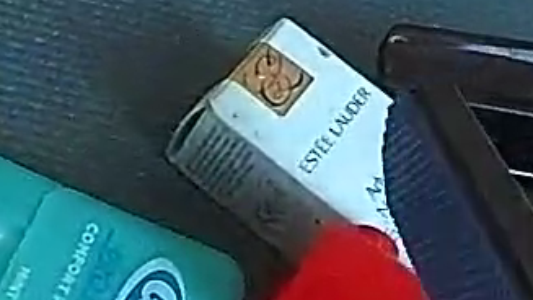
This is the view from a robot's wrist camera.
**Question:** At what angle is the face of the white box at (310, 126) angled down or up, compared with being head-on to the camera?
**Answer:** up by 28 degrees

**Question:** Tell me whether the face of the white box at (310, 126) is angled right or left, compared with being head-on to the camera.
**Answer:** right

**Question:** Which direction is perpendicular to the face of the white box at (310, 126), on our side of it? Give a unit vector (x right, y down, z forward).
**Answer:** x=0.32, y=-0.41, z=-0.85

